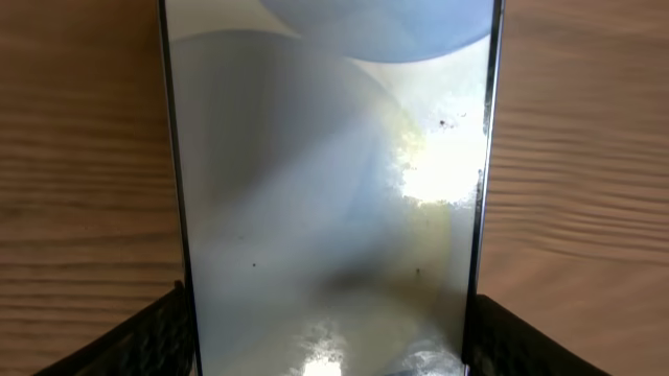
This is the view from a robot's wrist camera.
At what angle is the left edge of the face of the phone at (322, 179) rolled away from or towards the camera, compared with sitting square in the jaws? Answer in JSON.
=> {"direction": "away", "degrees": 1}
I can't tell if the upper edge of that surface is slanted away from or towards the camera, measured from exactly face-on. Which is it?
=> Towards
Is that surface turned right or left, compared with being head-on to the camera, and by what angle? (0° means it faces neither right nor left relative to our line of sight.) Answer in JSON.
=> {"direction": "left", "degrees": 3}
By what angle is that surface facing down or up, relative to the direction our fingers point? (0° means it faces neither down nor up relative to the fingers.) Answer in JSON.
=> {"direction": "up", "degrees": 15}
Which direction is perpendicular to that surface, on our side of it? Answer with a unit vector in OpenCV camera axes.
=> (-0.01, 0.18, -0.98)
